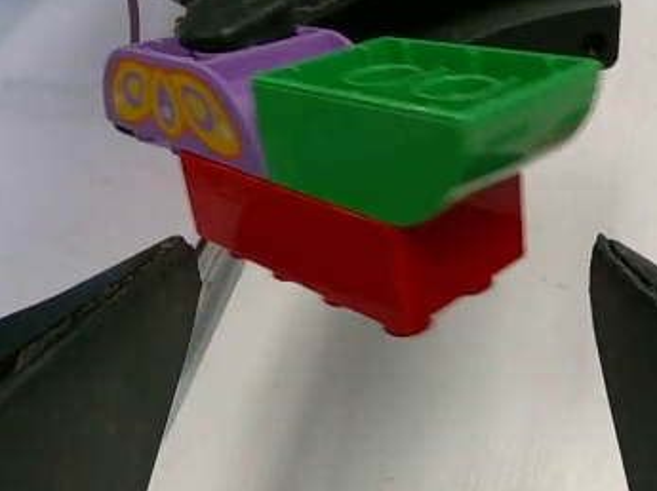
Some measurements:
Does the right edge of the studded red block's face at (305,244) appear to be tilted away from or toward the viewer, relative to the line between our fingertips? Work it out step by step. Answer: Normal (right, down, forward): x=-0.72, y=0.42, z=-0.56
Line between the fingertips: x=0.99, y=0.01, z=-0.13
Result: Toward
